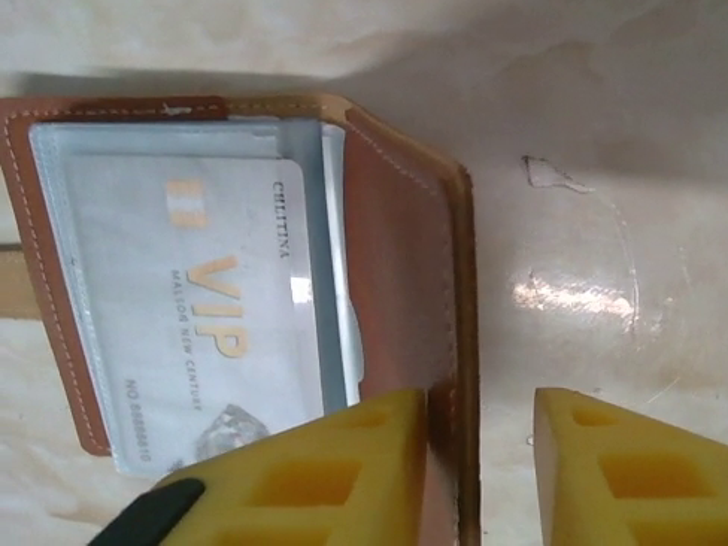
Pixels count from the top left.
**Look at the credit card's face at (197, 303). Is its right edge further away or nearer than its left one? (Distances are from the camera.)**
Nearer.

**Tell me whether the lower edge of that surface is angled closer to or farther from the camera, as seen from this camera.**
Farther.

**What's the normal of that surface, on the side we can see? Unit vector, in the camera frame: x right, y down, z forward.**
(-0.26, 0.43, -0.86)

